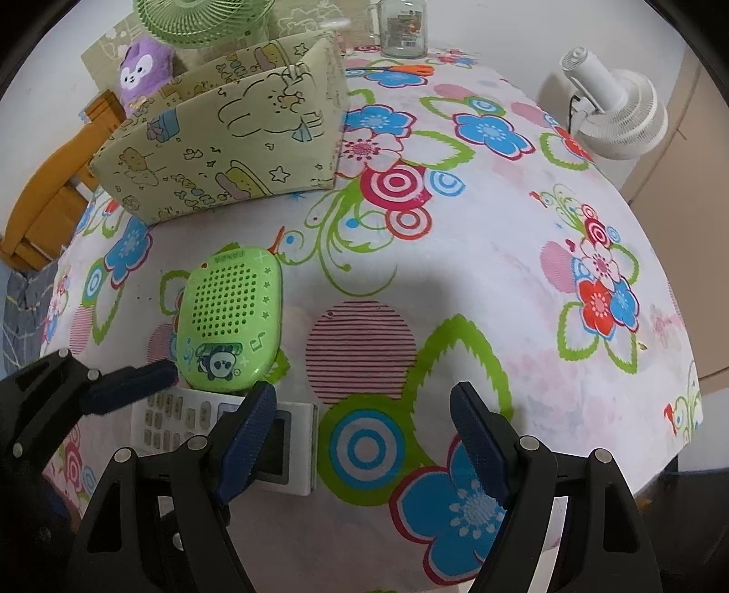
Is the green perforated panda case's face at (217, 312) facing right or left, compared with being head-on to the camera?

Left

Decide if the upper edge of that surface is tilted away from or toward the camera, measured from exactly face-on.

Away from the camera

